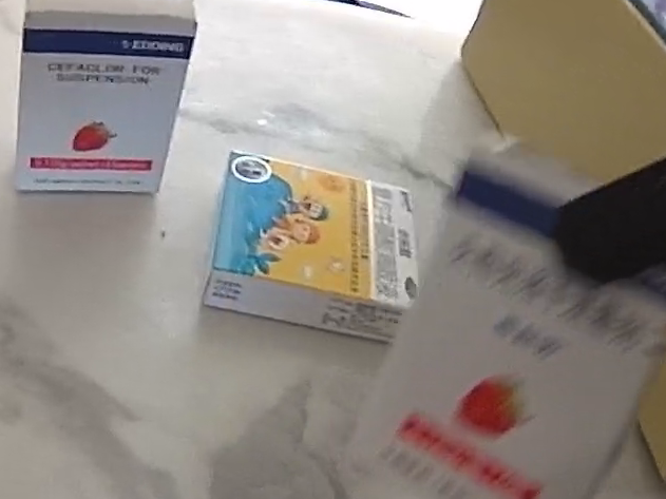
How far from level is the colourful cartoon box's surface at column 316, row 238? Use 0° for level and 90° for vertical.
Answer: 1 degree.
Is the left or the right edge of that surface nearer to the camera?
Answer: The left edge.
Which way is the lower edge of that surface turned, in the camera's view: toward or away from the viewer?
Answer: Toward the viewer.
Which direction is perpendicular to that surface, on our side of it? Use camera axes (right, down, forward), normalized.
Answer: (0.29, -0.66, -0.69)
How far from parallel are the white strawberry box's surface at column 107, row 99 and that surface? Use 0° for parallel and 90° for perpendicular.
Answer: 89 degrees.
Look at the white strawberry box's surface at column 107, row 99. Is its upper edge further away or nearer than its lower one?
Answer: Nearer.
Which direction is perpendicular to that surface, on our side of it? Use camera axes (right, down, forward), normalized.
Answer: (0.23, 0.76, -0.61)
